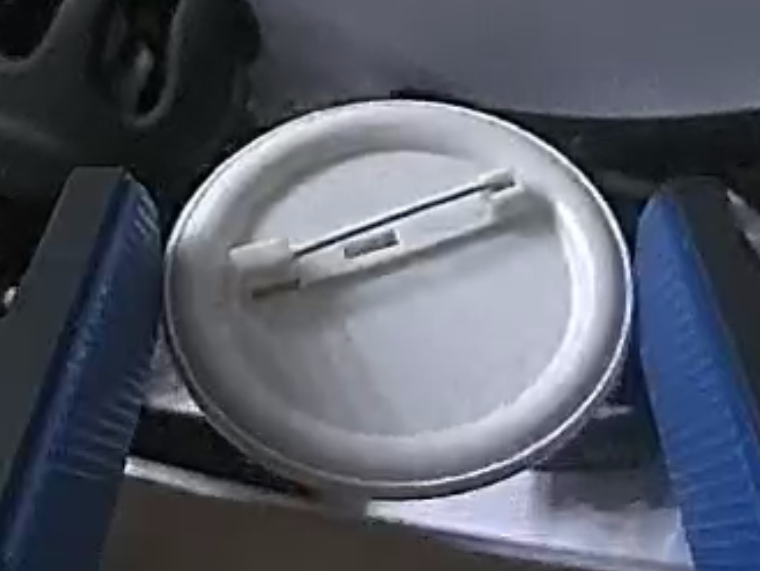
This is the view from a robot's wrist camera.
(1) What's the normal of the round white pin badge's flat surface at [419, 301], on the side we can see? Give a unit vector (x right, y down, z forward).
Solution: (-0.07, -0.42, -0.91)
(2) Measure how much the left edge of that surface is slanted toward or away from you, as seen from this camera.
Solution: 3° away from me
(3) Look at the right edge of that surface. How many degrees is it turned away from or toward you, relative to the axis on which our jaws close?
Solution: 3° toward me
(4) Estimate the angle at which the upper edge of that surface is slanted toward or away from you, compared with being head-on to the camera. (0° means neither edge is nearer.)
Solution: 24° away from me
